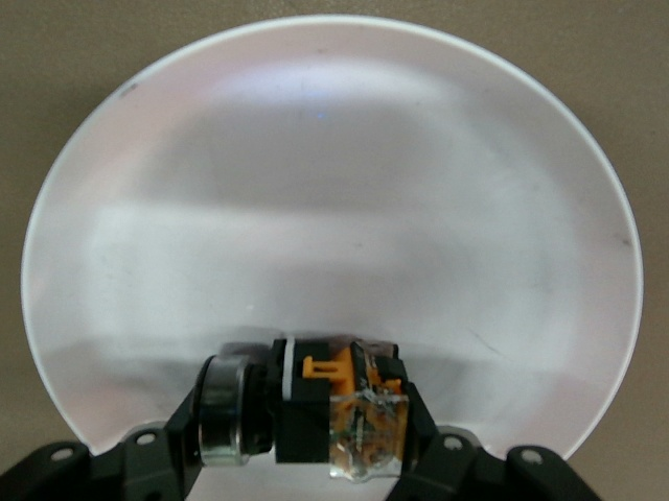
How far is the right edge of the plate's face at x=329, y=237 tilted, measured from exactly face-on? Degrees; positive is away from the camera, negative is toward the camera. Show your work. Normal (right, down, forward): x=0.00, y=0.38, z=-0.92
Result: -1
